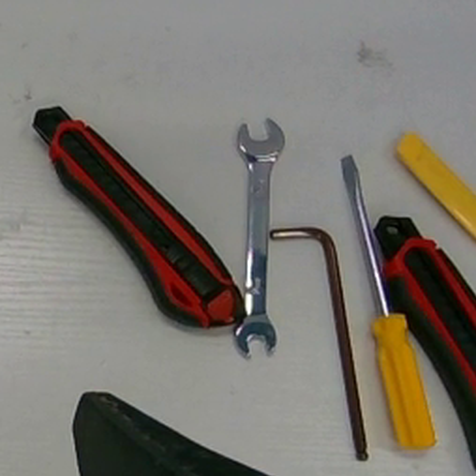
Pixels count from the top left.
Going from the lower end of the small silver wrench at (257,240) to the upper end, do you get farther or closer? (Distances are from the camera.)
farther
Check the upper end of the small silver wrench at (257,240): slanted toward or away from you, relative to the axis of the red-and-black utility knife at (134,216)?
away from me
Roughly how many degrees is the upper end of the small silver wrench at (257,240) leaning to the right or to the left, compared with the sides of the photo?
2° to the right
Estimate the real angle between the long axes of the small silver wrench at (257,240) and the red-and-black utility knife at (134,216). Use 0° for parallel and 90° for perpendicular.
41°
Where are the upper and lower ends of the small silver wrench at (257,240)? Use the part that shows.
(261,119) and (254,357)
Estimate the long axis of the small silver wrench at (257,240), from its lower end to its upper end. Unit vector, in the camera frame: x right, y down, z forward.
x=0.01, y=-0.95, z=0.32
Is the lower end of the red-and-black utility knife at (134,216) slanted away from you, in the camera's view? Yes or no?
no
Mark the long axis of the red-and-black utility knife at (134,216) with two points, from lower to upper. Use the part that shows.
(229,328) and (42,107)
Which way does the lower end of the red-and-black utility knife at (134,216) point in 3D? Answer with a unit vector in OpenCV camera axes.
x=0.63, y=0.77, z=-0.11
